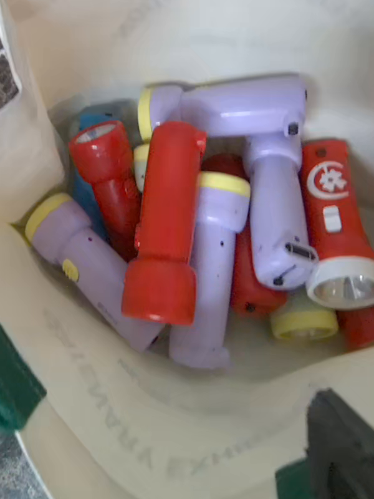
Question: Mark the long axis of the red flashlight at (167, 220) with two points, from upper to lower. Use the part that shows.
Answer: (178, 121) and (156, 322)

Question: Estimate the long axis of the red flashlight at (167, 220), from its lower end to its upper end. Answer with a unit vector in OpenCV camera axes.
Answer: x=0.11, y=-0.97, z=0.21

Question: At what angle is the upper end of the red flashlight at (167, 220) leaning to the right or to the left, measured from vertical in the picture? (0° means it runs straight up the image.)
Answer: right by 6 degrees

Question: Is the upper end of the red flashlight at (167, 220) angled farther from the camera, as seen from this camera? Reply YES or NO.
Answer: YES

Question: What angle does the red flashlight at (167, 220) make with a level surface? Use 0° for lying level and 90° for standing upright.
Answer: 5 degrees

